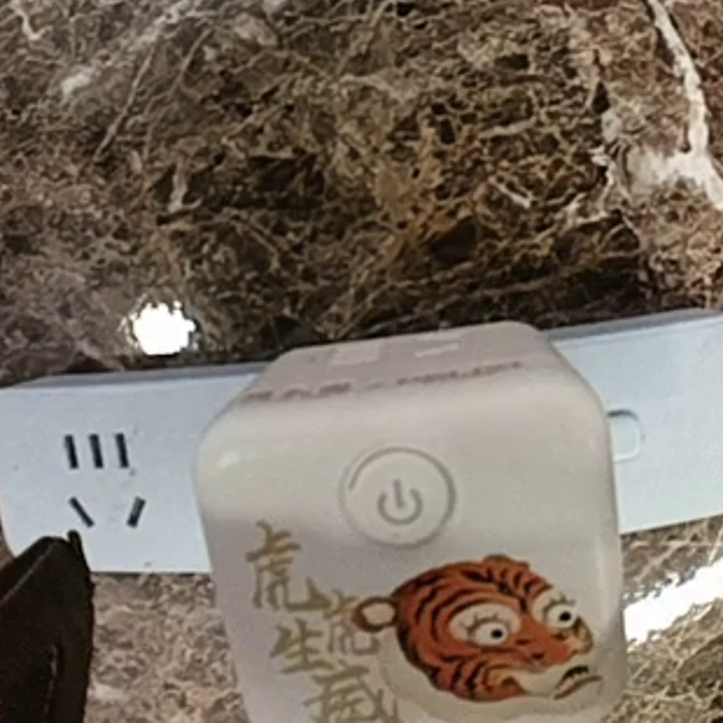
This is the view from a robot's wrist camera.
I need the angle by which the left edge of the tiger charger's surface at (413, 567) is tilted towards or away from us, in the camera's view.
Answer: Away from us by 1°.
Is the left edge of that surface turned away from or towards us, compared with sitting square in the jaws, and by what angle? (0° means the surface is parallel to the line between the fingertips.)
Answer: Away from us by 1°.
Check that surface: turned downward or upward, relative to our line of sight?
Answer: Downward.
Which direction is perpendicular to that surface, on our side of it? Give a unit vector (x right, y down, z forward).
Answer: (-0.08, 0.16, -0.98)
